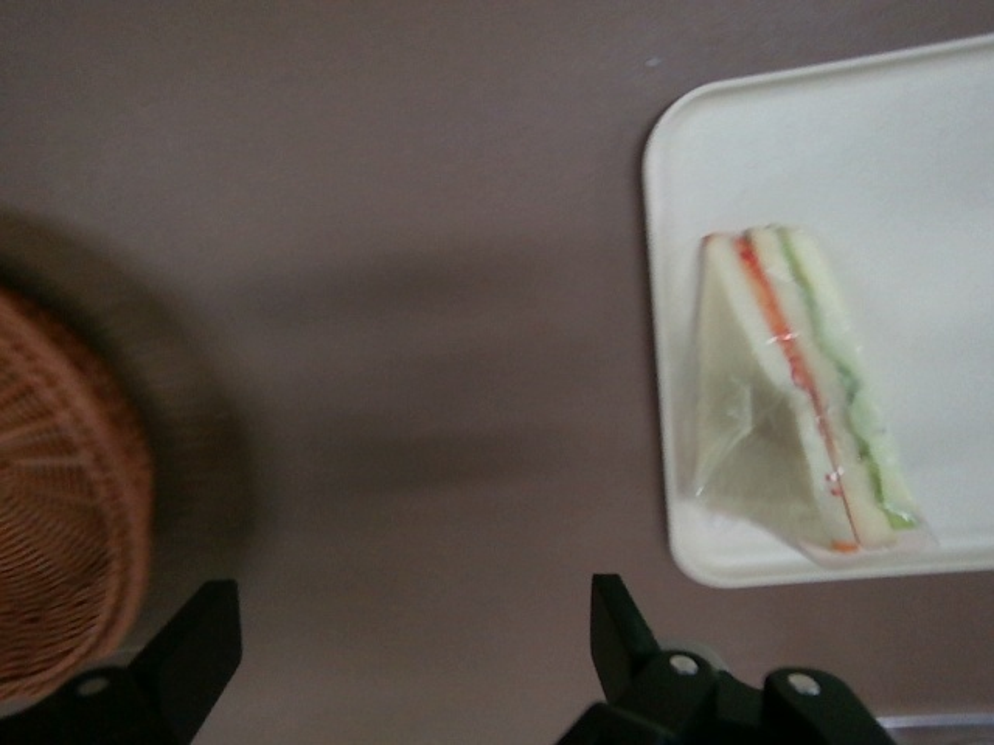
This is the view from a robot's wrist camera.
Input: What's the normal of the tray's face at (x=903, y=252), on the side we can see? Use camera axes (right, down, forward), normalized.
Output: [-0.09, 0.30, -0.95]
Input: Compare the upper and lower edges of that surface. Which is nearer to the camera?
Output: upper
